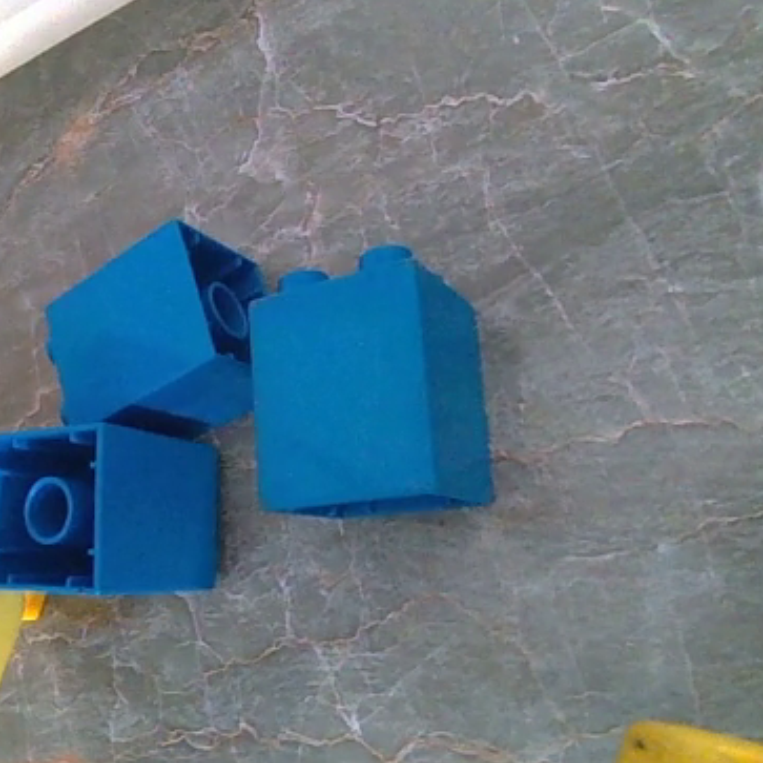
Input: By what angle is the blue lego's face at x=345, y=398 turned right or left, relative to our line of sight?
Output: 25 deg left
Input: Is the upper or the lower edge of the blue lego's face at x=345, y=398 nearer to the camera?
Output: The lower edge
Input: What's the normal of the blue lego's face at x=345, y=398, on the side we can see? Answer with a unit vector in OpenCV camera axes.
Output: [-0.38, -0.18, -0.91]
